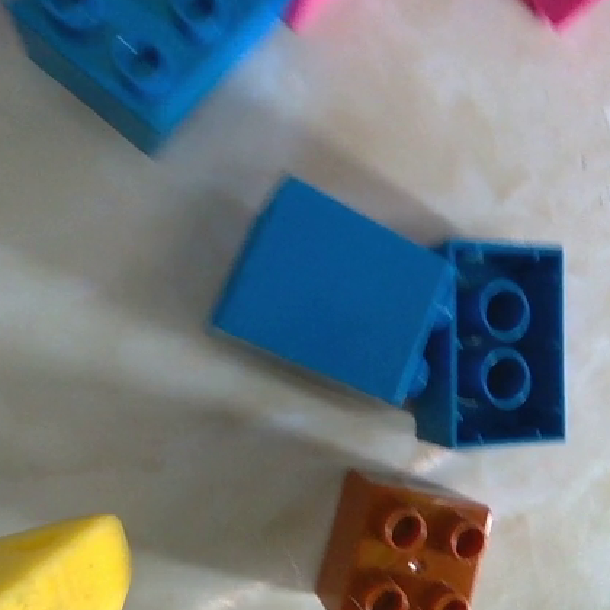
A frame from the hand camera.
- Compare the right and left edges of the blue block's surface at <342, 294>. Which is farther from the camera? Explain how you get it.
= Normal (right, down, forward): (0.21, -0.08, -0.97)
Result: right
